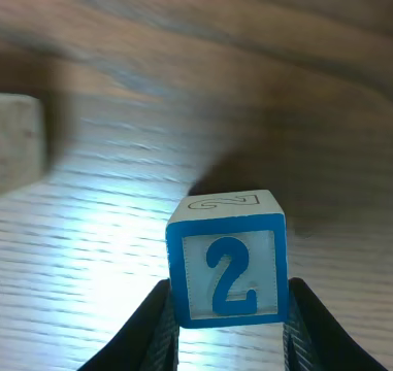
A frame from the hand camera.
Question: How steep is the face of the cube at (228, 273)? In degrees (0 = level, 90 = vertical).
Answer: 6°.

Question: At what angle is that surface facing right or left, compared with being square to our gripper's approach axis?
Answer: Left by 1°.

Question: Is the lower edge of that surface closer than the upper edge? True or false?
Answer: False.

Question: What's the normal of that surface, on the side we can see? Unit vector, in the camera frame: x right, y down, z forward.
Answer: [-0.11, 0.14, -0.98]

